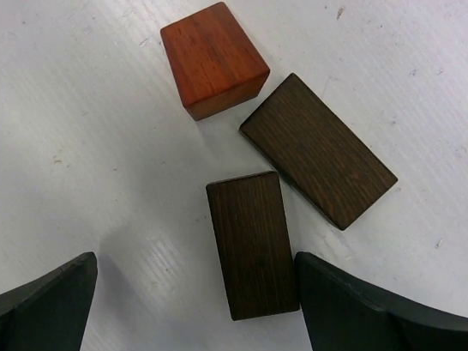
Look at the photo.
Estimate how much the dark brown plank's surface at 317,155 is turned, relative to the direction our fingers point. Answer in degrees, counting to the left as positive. 6
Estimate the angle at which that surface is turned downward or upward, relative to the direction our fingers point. 42 deg up
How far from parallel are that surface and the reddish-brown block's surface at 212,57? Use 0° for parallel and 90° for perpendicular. 43 deg
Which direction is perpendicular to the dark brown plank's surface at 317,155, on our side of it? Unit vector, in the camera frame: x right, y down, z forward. x=0.02, y=0.04, z=-1.00
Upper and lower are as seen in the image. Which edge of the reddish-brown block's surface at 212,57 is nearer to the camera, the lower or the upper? lower
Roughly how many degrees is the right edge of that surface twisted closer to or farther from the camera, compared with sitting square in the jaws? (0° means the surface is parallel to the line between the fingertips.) 17 deg closer
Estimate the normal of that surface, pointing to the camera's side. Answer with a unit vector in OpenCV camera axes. x=-0.22, y=-0.61, z=-0.76
